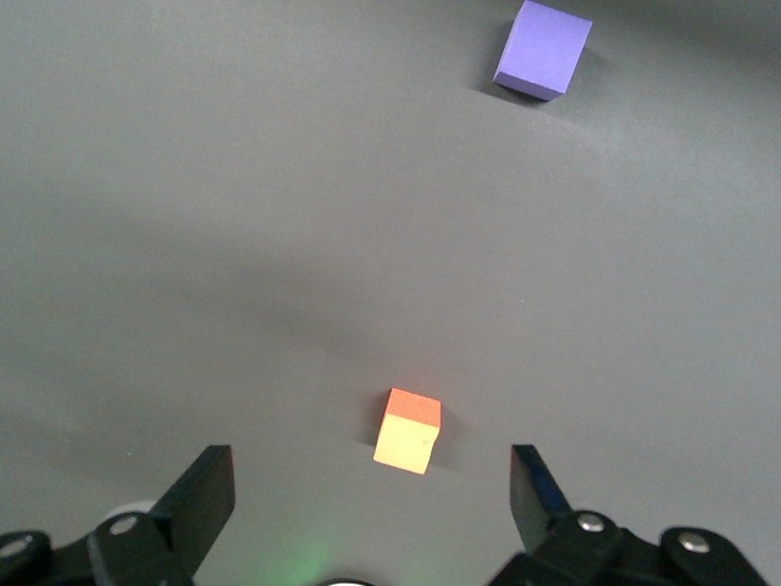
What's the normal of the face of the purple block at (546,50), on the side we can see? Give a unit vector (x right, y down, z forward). (-0.13, 0.27, -0.95)
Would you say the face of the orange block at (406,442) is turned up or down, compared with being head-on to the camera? Down
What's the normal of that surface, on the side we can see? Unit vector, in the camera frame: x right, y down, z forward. (-0.10, 0.25, -0.96)
